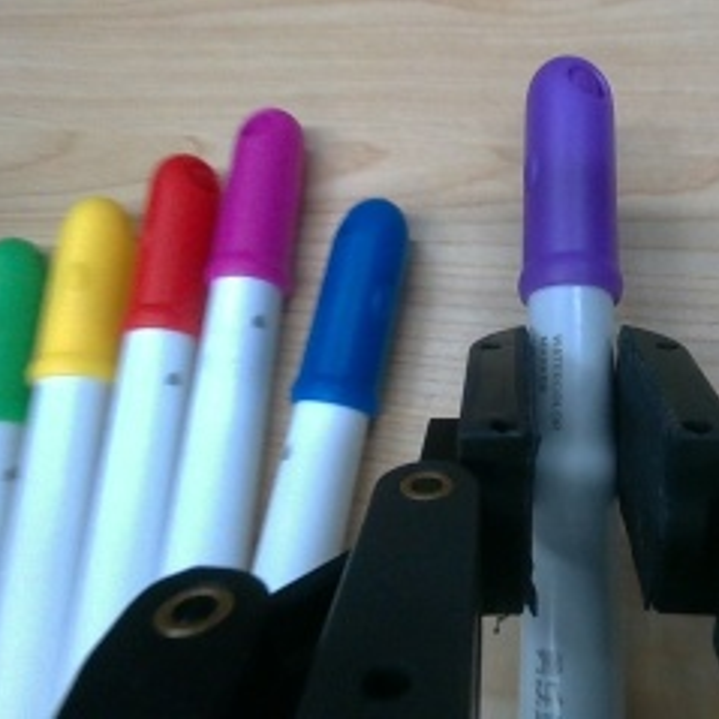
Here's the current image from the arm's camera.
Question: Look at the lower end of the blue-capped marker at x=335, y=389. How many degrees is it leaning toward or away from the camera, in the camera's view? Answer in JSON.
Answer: {"direction": "toward", "degrees": 12}

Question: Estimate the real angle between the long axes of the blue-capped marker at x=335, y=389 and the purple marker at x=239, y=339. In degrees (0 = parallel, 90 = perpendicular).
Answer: 8°

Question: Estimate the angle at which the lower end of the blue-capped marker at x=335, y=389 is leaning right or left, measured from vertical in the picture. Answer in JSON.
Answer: {"direction": "left", "degrees": 13}

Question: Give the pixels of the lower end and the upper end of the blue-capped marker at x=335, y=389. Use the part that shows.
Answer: x=288, y=590 and x=381, y=199

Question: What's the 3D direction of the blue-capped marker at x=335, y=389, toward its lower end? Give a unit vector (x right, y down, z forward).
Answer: (-0.21, 0.95, -0.24)

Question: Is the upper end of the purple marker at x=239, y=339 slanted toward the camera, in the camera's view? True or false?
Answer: false

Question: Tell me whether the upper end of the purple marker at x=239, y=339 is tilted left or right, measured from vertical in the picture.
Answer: right

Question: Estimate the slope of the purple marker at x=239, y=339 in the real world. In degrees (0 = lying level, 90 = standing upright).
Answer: 2°

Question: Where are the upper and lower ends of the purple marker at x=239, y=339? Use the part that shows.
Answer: x=279, y=110 and x=199, y=573

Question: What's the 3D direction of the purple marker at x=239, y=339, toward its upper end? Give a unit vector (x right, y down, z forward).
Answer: (0.10, -0.95, 0.31)

